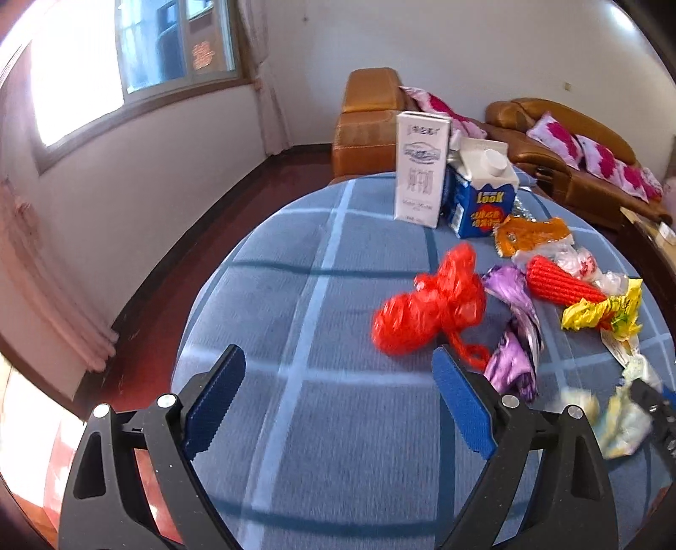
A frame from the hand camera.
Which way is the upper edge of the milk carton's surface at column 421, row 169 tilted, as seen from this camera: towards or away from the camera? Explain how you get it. Normal (right, down, forward): (-0.45, 0.64, -0.63)
Result: Towards.
